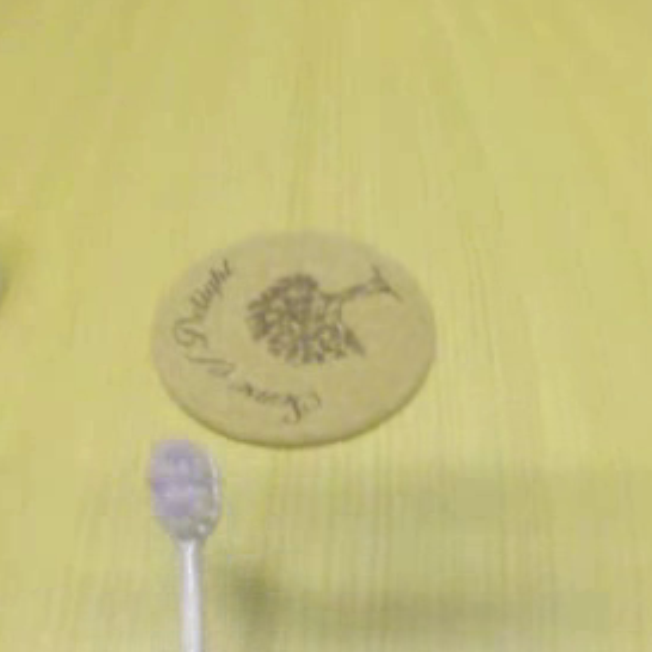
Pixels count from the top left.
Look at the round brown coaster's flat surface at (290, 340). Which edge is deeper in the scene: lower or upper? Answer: Upper
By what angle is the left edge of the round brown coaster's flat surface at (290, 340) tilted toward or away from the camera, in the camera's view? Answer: 3 deg away
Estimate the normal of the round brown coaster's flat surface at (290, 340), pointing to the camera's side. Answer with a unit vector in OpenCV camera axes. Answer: x=0.00, y=-0.62, z=-0.78
